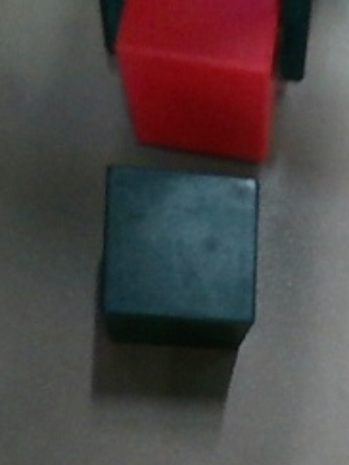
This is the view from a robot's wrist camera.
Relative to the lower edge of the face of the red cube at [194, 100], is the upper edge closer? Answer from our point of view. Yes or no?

yes

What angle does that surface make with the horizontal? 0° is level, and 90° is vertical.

86 deg

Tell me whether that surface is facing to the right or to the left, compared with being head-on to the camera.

left

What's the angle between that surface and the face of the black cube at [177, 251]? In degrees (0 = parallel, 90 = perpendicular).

84 deg

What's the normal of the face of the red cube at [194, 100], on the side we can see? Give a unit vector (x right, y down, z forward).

x=-0.09, y=0.92, z=-0.38

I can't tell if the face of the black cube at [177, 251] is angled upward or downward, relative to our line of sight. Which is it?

up

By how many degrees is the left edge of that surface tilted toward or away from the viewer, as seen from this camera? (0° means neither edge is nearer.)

toward by 1 deg

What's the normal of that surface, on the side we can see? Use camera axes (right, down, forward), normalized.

x=0.01, y=-0.29, z=-0.96

